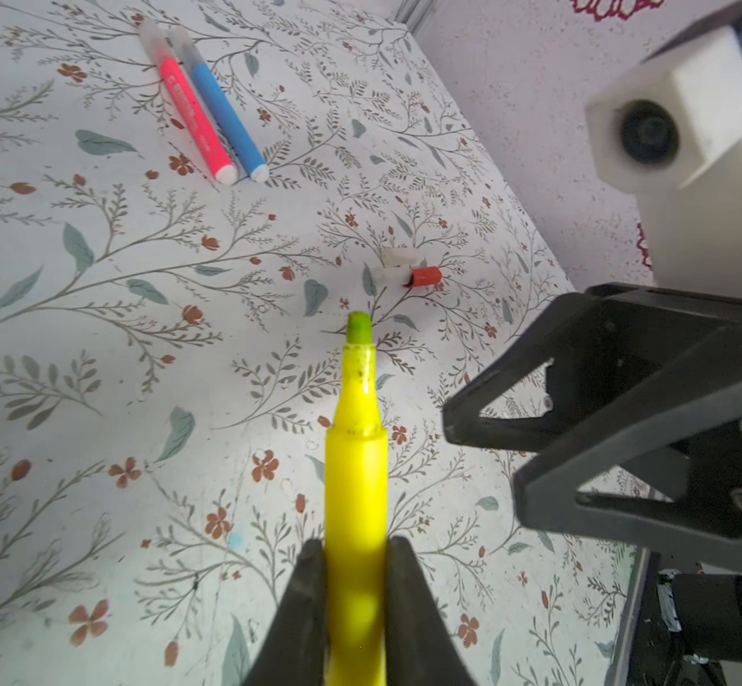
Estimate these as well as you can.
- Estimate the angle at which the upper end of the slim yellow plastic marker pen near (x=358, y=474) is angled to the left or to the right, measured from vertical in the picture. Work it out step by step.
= Ends: upper (x=360, y=311); lower (x=354, y=685)
Result: right by 1°
